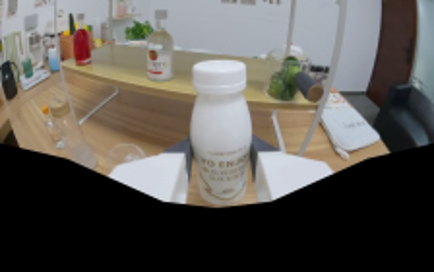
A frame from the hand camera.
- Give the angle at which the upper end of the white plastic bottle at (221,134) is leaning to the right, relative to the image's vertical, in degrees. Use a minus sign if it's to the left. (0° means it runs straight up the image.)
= -2
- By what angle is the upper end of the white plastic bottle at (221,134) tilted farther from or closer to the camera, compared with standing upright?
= Farther by 10°.
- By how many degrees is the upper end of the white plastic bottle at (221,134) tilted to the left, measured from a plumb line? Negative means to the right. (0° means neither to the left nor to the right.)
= 8
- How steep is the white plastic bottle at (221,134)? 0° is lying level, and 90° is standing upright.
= 77°.
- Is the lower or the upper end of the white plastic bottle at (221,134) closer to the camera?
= Upper.
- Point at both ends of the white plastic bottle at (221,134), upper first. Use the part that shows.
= (218,60) and (223,205)
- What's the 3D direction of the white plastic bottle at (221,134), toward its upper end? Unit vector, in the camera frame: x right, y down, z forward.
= x=-0.03, y=-0.85, z=-0.53
